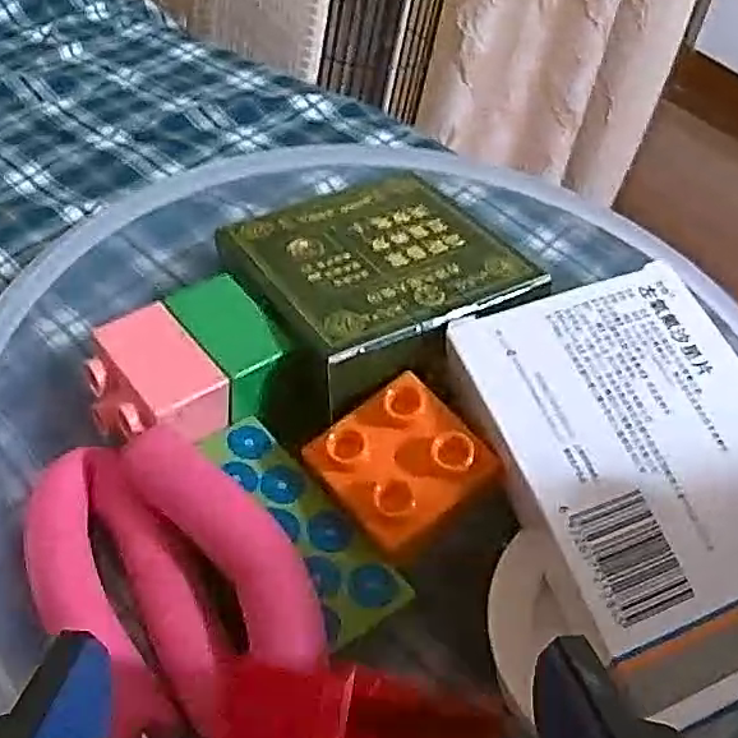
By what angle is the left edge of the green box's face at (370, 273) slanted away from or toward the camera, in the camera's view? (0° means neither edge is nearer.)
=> 1° toward
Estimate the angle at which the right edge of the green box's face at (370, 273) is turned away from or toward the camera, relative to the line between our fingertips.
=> 3° toward
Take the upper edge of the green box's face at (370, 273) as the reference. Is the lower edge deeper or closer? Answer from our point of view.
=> closer
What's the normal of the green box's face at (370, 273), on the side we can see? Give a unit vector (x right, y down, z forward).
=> x=0.01, y=-0.74, z=-0.67
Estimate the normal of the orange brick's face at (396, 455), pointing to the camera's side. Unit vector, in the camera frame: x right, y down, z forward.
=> x=-0.10, y=-0.44, z=-0.89
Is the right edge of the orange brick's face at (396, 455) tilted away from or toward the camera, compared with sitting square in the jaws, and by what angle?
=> 10° toward
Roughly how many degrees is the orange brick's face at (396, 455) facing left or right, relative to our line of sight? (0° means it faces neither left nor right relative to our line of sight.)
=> 4° left
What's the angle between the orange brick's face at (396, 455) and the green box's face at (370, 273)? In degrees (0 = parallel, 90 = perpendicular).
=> 23°
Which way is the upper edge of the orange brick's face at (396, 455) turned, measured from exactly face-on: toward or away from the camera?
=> away
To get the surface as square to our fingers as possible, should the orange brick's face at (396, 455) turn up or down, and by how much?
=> turn it 37° down
